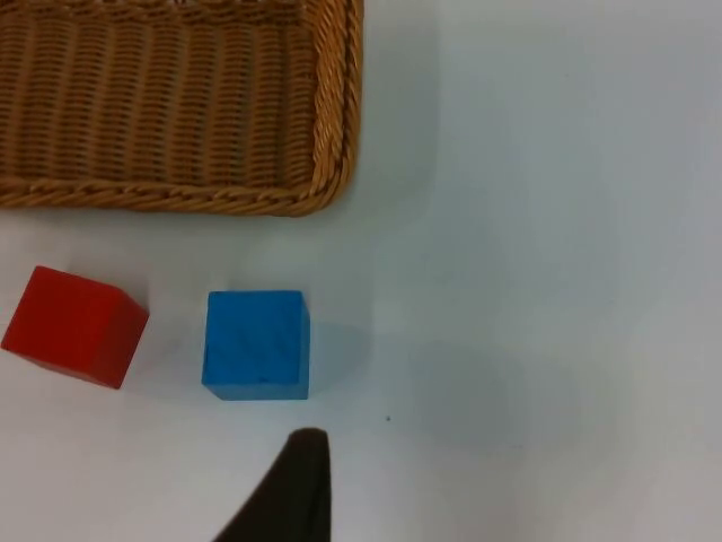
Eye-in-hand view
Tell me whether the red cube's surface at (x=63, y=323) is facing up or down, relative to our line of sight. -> up
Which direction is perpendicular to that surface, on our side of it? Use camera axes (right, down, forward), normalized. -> x=-0.01, y=-0.36, z=-0.93
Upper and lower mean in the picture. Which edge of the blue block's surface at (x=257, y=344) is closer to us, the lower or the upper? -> lower
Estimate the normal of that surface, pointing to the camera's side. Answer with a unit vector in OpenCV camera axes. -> x=-0.03, y=-0.37, z=-0.93
